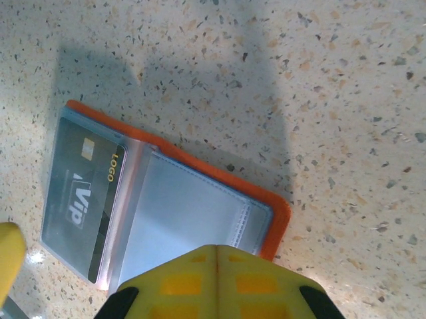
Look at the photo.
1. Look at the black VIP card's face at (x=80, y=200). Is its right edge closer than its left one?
Yes
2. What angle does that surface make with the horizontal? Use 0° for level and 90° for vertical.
2 degrees
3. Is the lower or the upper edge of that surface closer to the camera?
Upper
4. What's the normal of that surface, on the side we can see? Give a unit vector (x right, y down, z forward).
(-0.46, 0.08, -0.88)
